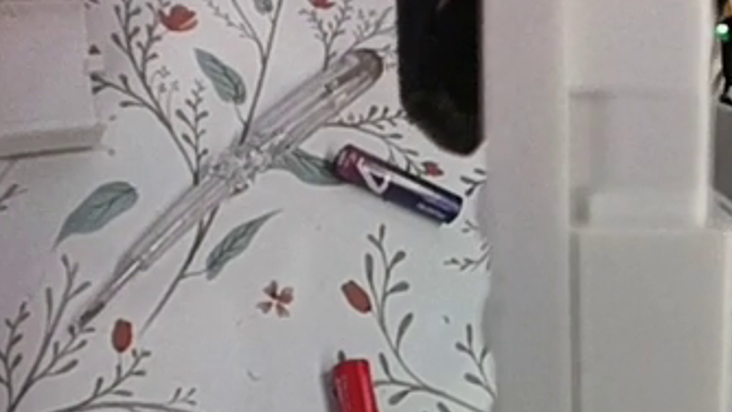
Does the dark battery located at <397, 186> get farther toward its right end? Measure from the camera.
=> Yes.
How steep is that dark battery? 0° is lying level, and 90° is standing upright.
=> 1°.
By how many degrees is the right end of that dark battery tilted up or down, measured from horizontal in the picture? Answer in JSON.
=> {"direction": "down", "degrees": 25}
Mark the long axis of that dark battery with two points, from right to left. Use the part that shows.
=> <458, 214> and <335, 158>
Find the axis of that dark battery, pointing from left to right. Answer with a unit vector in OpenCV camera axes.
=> x=0.87, y=0.39, z=0.31
